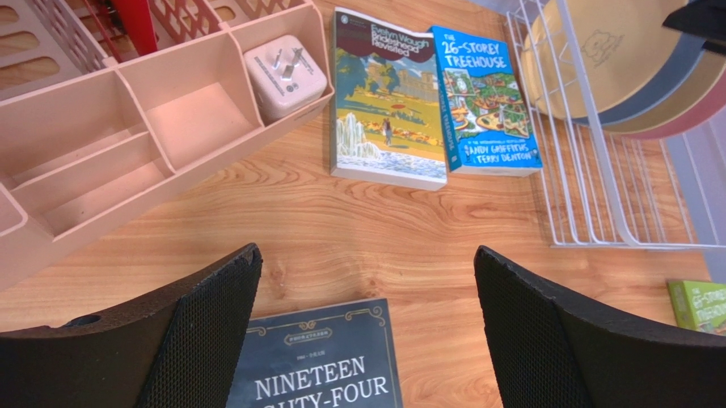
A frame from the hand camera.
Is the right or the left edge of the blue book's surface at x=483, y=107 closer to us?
left
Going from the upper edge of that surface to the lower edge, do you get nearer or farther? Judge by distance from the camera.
nearer
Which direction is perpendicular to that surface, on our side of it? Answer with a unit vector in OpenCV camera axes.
(0.38, -0.30, -0.88)
